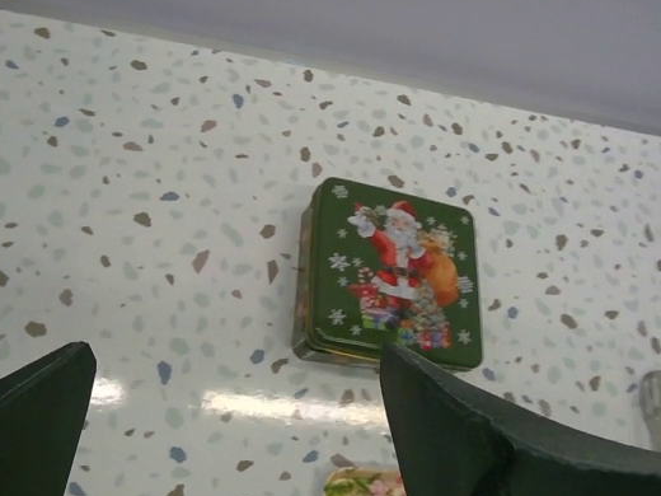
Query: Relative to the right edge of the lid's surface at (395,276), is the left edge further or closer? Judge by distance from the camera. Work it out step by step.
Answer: Normal (right, down, forward): [0.35, -0.40, -0.84]
Result: Closer
